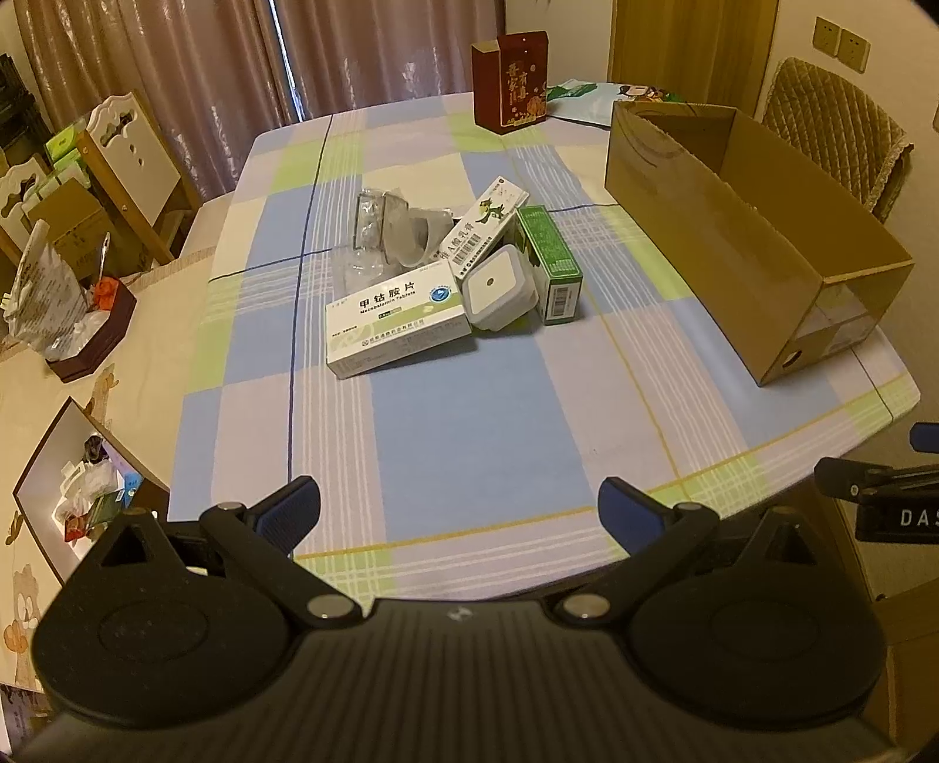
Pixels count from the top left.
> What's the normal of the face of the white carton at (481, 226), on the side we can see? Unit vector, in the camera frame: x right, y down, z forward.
[0.09, -0.18, -0.98]
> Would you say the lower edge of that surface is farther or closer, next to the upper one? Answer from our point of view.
Closer.
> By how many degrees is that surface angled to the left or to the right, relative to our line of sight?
7° to the right.
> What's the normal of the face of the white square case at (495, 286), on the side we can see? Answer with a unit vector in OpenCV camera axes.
[-0.67, -0.35, -0.66]
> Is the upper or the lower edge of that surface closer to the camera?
The lower edge.
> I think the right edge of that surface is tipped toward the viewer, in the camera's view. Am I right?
Yes.
